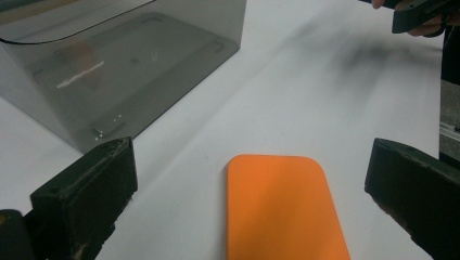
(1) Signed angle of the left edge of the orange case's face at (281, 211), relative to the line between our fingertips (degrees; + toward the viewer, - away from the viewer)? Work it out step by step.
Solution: Normal (right, down, forward): (0.08, -0.65, -0.76)
Line between the fingertips: (1.00, 0.00, 0.00)
Result: 5
